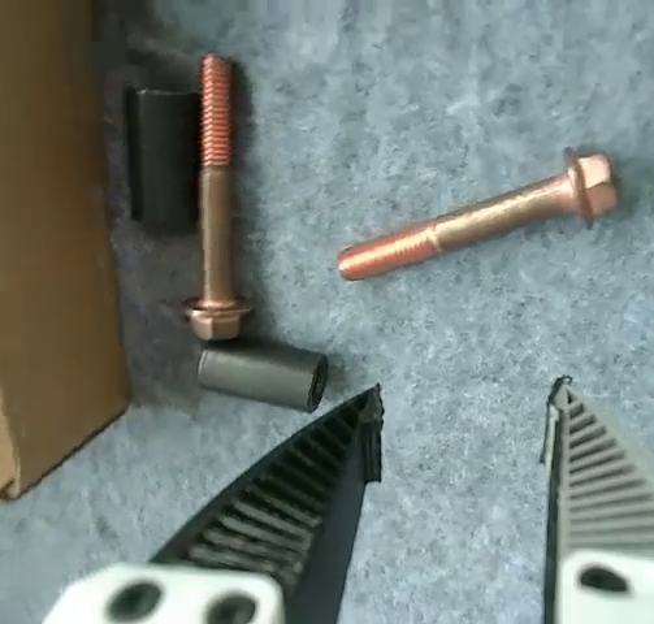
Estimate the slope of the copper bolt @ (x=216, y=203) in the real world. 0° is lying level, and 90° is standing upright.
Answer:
6°.
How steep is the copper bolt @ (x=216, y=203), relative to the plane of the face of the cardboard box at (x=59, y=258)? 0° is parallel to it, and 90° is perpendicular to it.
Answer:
1°.
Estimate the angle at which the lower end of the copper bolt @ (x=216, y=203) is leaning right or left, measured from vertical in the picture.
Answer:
0°.
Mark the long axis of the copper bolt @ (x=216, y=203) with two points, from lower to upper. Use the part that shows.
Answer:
(x=216, y=340) and (x=216, y=56)
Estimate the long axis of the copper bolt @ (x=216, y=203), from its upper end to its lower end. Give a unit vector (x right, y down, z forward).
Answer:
(-0.05, 0.96, 0.26)
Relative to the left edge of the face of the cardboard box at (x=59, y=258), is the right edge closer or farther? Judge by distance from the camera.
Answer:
Farther.
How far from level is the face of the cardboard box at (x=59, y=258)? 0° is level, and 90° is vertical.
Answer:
87°.
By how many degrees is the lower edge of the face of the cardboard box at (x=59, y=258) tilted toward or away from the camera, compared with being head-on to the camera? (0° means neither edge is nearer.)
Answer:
7° away.
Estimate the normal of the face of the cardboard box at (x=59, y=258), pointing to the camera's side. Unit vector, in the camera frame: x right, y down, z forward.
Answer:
(0.96, 0.10, -0.24)
